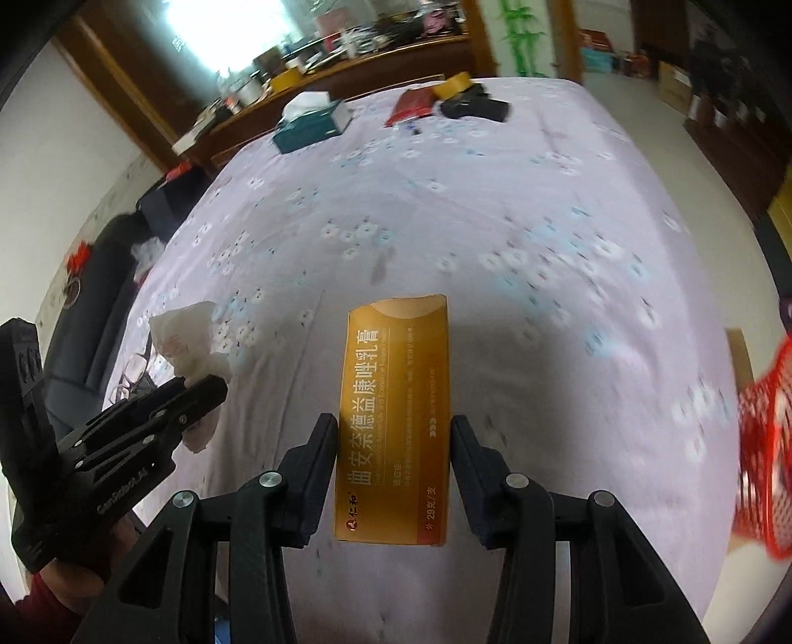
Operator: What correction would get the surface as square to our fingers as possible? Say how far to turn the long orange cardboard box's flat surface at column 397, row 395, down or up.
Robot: turn it 41° down
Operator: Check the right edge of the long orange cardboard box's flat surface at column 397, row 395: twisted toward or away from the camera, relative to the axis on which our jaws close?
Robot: toward
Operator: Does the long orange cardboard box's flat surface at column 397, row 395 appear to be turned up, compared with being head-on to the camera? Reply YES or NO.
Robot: YES
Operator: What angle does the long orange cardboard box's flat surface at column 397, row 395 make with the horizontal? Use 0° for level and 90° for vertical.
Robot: 5°
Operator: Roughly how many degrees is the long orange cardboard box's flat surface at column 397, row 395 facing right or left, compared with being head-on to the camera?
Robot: 13° left
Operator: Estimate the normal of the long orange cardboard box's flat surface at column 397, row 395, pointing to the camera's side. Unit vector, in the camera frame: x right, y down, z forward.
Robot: [-0.23, -0.49, -0.84]
